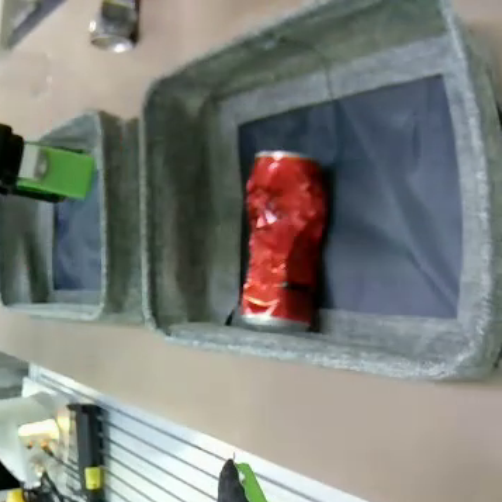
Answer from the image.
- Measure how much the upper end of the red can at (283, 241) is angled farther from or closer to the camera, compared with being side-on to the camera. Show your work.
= Ends: upper (286, 152); lower (277, 330)
Axis, lower to upper (right, down, forward): x=0.07, y=-1.00, z=0.05
Result: Farther from the camera by 5°
